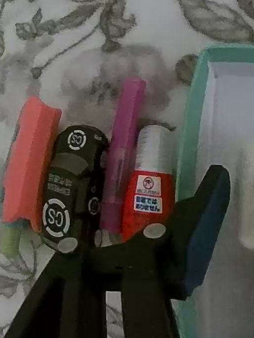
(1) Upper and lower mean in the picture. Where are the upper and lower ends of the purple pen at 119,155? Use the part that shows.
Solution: 136,77 and 110,234
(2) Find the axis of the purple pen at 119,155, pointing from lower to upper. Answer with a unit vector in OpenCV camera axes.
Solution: (0.18, -0.98, 0.08)
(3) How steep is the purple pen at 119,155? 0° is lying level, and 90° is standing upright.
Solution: 2°
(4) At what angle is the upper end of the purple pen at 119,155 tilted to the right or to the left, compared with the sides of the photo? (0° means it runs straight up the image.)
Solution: right by 9°
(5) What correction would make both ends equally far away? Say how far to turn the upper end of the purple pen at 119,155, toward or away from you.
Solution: turn it toward me by 7°
